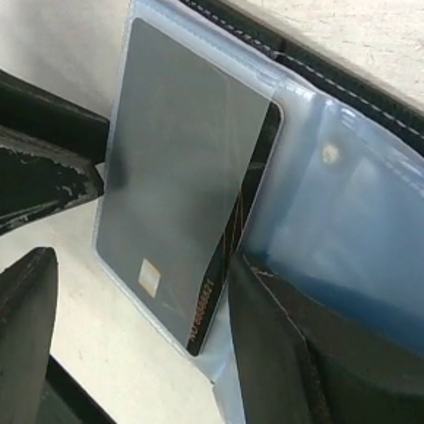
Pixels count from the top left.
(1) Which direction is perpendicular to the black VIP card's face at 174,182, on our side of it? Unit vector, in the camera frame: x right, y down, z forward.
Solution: [-0.74, 0.25, -0.62]
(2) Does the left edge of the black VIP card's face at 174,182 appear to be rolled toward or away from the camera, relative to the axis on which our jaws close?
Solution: away
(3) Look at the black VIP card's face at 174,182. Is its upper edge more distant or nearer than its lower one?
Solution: nearer
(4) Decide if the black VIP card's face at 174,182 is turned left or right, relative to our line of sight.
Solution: left
